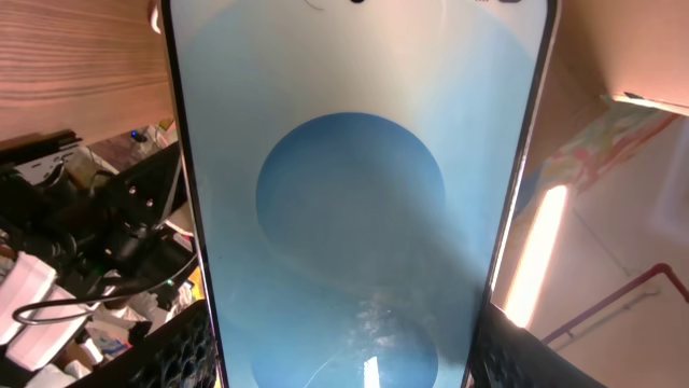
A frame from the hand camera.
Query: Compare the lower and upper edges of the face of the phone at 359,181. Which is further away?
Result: The lower edge.
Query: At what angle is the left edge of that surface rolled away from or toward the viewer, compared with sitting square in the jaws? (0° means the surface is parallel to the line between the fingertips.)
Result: 1 degree away from the viewer.
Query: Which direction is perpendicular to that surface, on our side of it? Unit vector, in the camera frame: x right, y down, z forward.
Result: x=-0.02, y=0.35, z=-0.94
